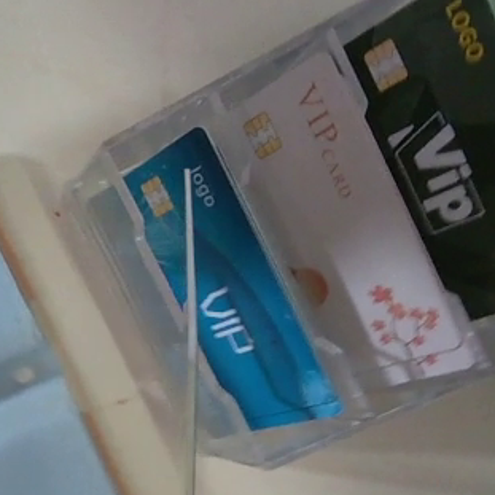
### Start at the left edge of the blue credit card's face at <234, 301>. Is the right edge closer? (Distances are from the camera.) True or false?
true

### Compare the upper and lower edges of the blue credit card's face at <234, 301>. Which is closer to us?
the upper edge

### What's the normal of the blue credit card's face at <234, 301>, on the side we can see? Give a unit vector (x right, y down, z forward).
(-0.49, 0.28, -0.83)

